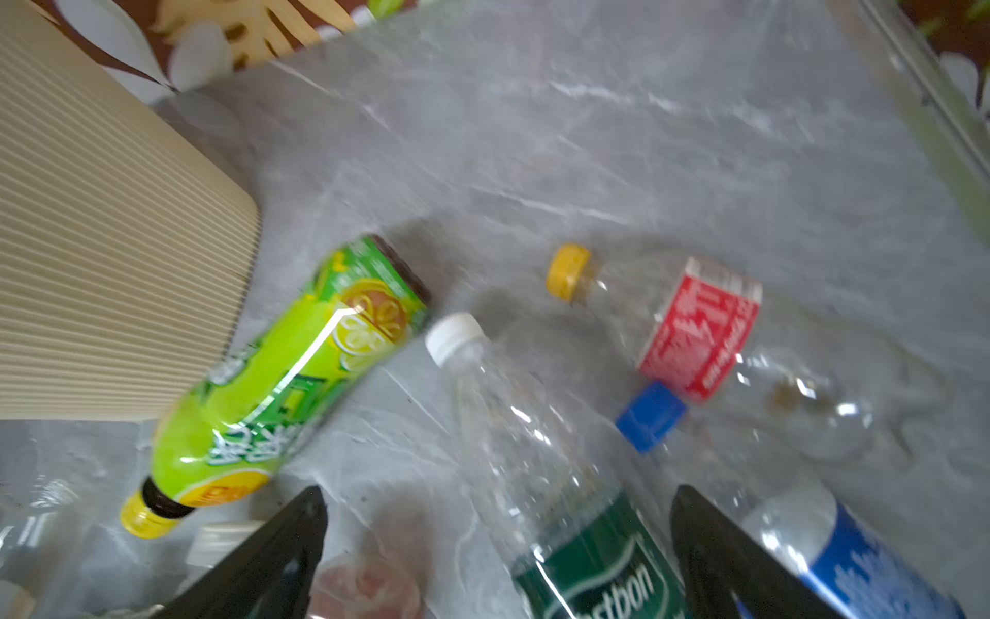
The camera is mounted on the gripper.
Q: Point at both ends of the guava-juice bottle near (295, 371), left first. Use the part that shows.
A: (128, 530) and (406, 265)
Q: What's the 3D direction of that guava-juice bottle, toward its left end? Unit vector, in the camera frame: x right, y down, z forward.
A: x=-0.73, y=0.68, z=-0.08
